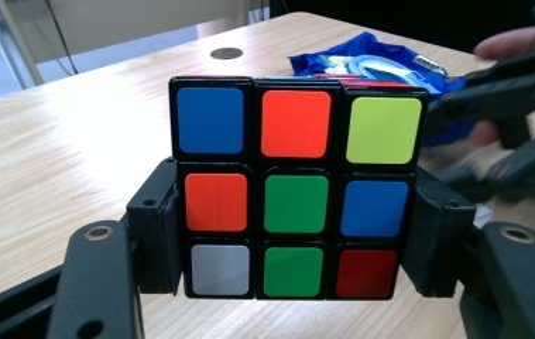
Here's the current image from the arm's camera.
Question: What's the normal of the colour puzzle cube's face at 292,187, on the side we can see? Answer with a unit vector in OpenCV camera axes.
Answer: [0.01, 0.24, -0.97]

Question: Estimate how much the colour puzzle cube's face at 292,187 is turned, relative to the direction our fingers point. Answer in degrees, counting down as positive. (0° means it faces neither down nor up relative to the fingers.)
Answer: -3

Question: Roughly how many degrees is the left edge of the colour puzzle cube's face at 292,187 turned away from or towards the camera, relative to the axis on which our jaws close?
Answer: Away by 2°.

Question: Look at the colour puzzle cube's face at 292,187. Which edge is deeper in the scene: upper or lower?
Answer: Lower.

